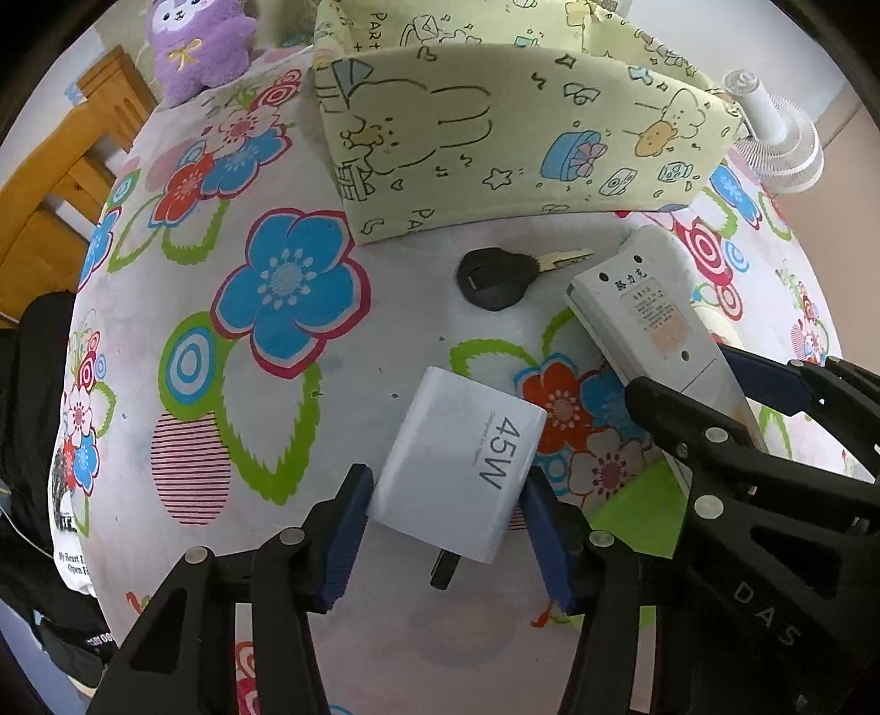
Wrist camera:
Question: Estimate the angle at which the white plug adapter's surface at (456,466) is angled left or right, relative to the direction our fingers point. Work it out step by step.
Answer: Normal (right, down, forward): (0.01, -0.32, -0.95)
Fingers: (0.00, -0.19, 0.98)
Result: 0°

